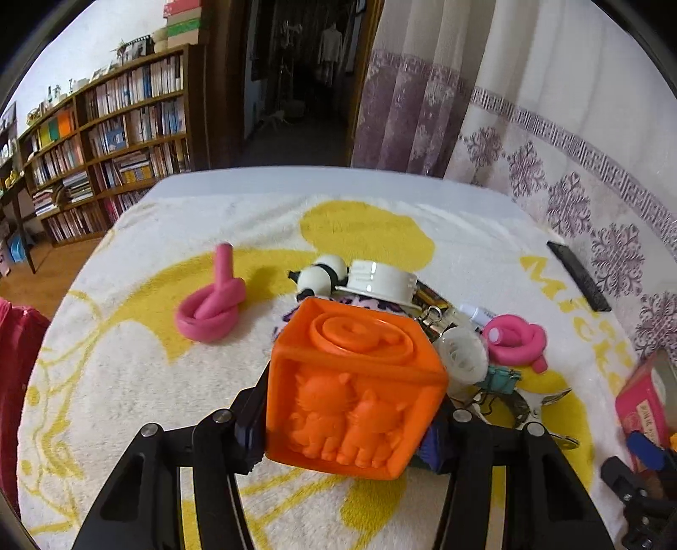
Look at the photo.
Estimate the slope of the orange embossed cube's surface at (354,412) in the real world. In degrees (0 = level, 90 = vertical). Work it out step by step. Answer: Normal (right, down, forward): (-0.05, 0.13, -0.99)
Up: (0.10, -0.74, -0.67)
Result: 56°
